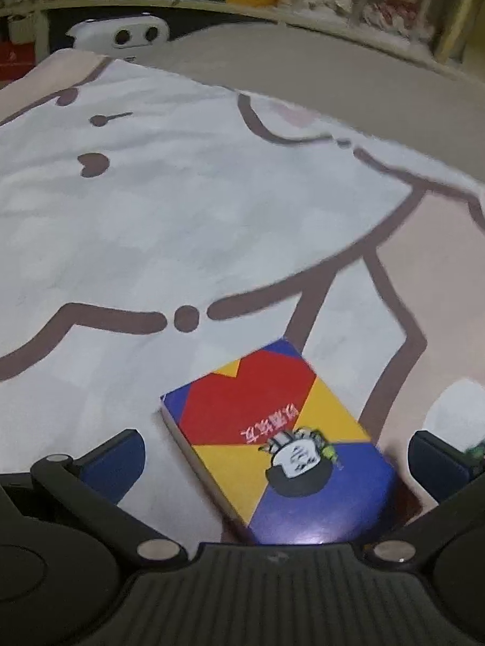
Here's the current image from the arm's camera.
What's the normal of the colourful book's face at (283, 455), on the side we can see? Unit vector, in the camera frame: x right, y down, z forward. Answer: (0.14, -0.61, -0.78)
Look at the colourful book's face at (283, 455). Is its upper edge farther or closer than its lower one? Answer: Farther.
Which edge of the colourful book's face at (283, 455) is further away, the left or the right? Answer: The right edge.
